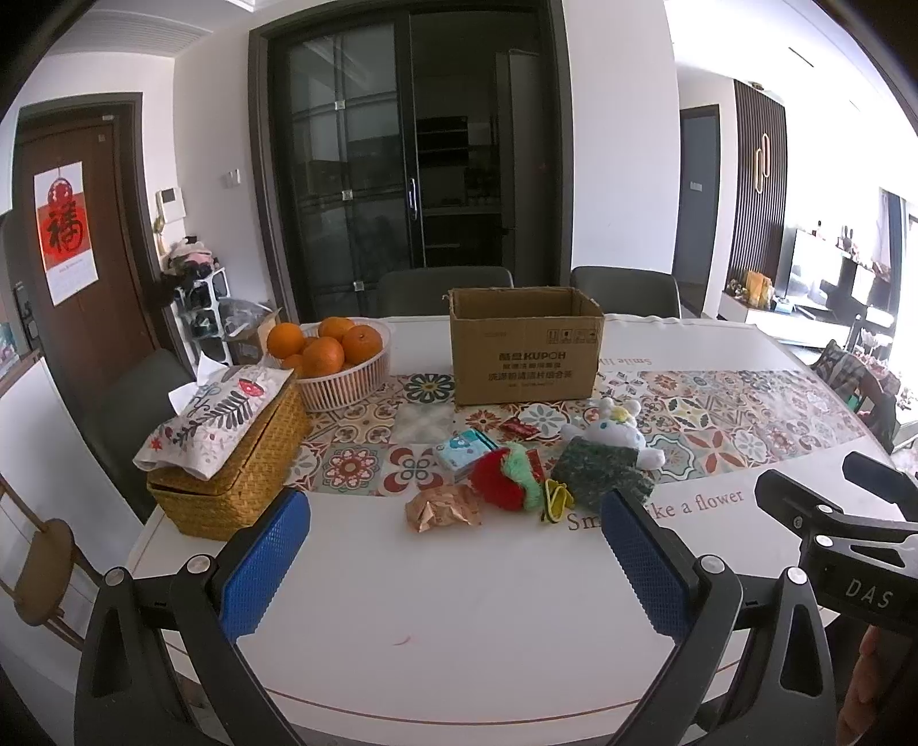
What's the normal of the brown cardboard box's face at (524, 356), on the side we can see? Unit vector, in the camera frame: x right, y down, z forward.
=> x=0.03, y=0.54, z=-0.84
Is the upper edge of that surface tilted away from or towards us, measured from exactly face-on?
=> towards us
